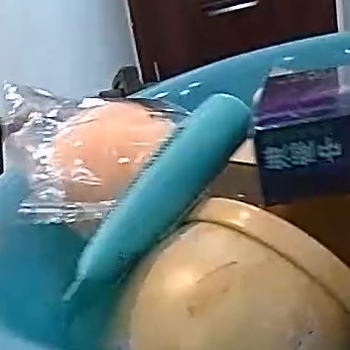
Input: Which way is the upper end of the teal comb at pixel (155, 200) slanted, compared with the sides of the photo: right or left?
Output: Right.
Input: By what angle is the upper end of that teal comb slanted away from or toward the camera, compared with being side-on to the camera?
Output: 29° away from the camera.
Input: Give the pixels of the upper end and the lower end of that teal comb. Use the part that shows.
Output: (246, 101) and (75, 308)
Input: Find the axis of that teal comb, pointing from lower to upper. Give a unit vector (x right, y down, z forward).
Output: [0.55, -0.66, 0.51]
